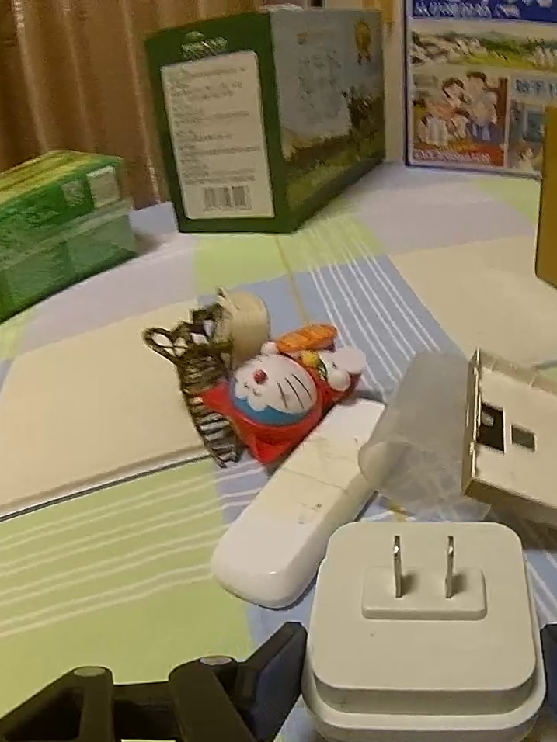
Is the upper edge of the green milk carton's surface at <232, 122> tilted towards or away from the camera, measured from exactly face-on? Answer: Towards the camera.
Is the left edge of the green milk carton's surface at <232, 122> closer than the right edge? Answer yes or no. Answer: No.
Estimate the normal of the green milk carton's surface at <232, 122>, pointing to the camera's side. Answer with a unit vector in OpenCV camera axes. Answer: [-0.42, 0.56, -0.72]
